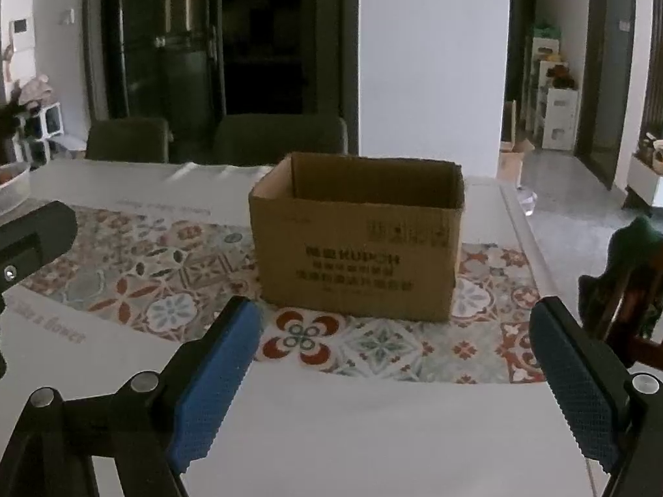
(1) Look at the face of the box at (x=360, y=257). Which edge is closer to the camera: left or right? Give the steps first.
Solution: Normal (right, down, forward): x=-0.26, y=0.53, z=-0.81
Result: right
